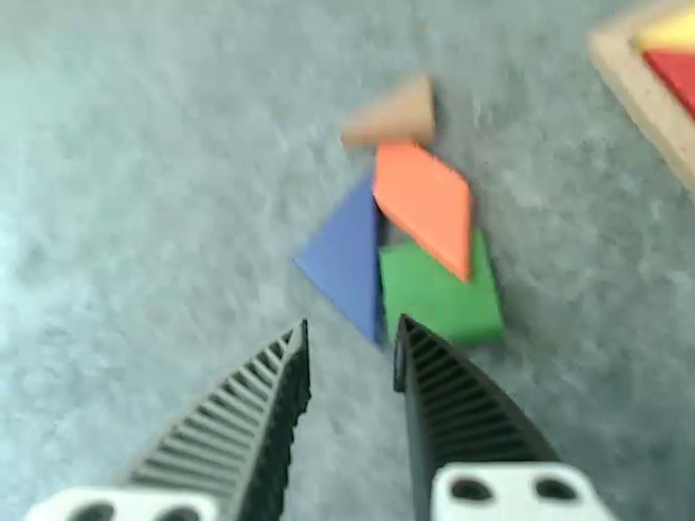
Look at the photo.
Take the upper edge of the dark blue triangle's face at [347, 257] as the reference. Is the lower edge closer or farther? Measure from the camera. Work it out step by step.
Normal (right, down, forward): (-0.30, -0.30, -0.91)
Result: closer

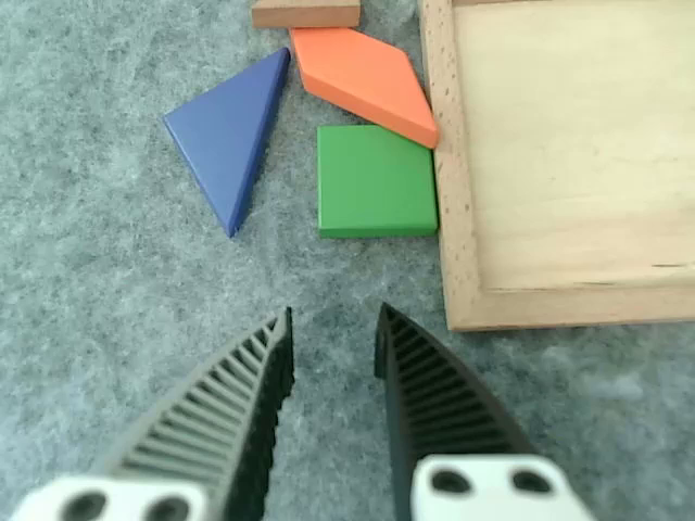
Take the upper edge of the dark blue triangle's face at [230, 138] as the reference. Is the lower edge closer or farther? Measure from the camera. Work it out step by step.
Normal (right, down, forward): (-0.02, -0.20, -0.98)
Result: closer

